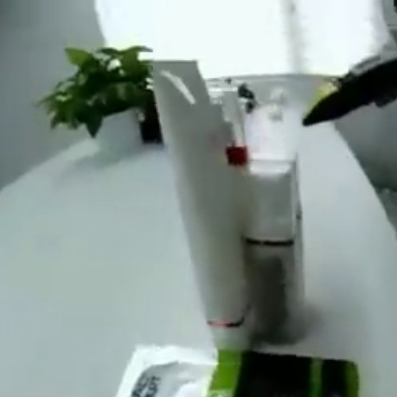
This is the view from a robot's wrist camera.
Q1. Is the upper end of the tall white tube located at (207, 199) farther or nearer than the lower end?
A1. nearer

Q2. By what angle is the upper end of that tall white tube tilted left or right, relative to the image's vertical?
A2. 11° left

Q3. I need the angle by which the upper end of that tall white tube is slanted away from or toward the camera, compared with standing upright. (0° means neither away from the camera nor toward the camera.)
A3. 1° away from the camera

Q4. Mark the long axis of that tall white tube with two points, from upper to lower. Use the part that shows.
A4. (176, 57) and (233, 349)

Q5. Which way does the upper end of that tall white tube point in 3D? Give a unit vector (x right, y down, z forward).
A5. (-0.18, -0.92, -0.34)

